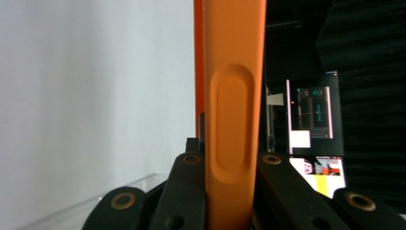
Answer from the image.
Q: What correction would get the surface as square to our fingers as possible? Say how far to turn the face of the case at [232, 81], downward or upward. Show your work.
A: Normal (right, down, forward): [0.00, 0.35, -0.94]
Fingers: [-0.01, -0.31, 0.95]
Result: turn it up by 2 degrees
